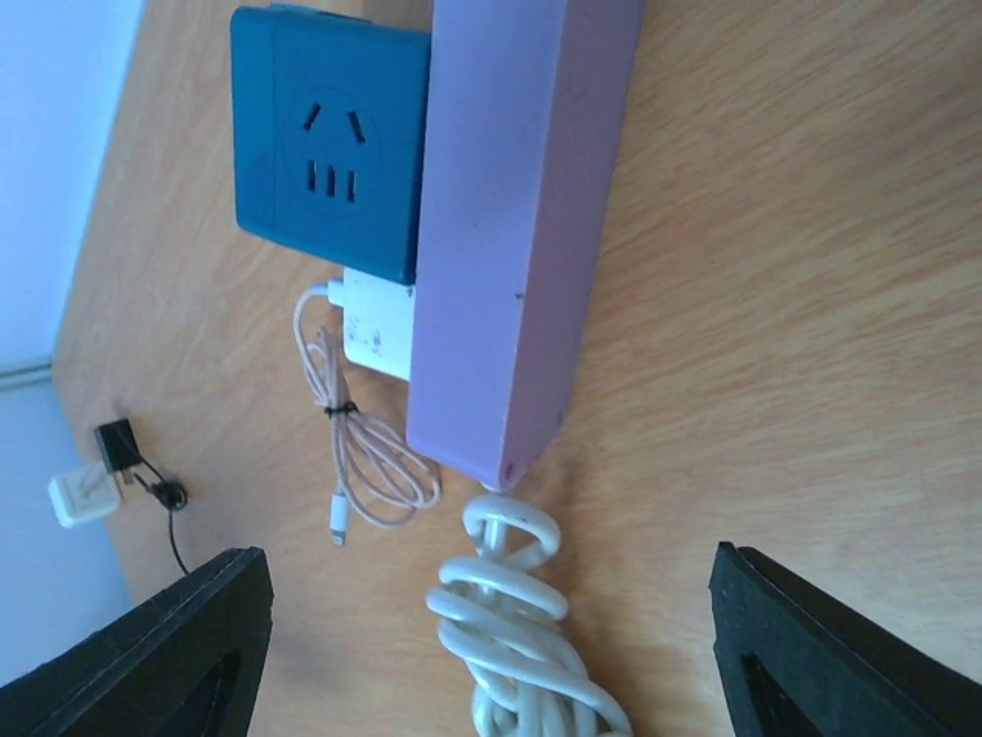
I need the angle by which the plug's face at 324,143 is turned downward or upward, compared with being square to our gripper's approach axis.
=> Upward by 5°
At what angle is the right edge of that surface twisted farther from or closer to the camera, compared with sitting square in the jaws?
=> Closer to the camera by 26°
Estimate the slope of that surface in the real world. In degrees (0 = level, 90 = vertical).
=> 17°
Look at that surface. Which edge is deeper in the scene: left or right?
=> The left edge
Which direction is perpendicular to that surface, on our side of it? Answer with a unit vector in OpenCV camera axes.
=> (-0.45, 0.32, -0.84)
